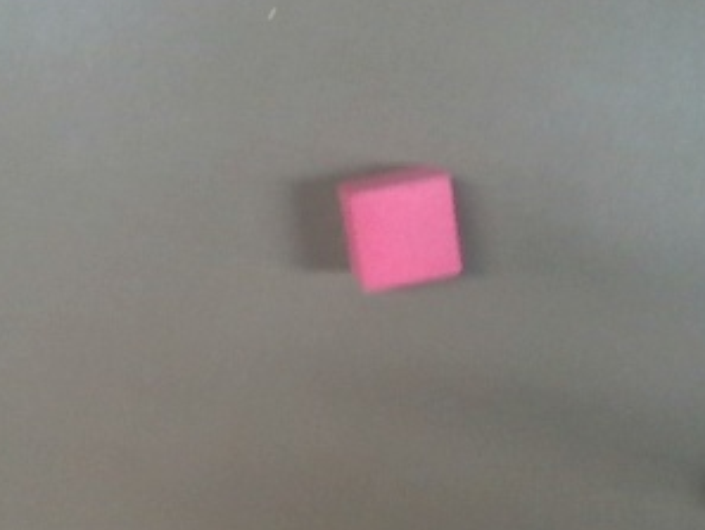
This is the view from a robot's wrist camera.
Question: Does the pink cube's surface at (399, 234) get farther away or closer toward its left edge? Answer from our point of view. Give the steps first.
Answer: Normal (right, down, forward): (0.11, 0.19, -0.97)
Result: Closer

